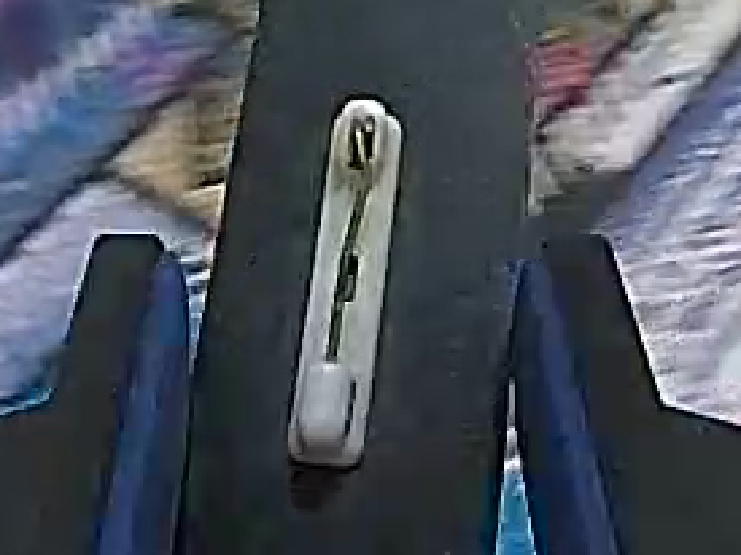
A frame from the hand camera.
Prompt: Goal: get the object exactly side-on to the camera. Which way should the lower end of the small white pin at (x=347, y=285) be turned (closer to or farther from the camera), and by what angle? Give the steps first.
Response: Ends: lower (x=320, y=468); upper (x=372, y=101)
Axis, upper to lower (right, down, forward): (-0.12, 0.92, -0.38)
Result: turn it farther from the camera by 22°

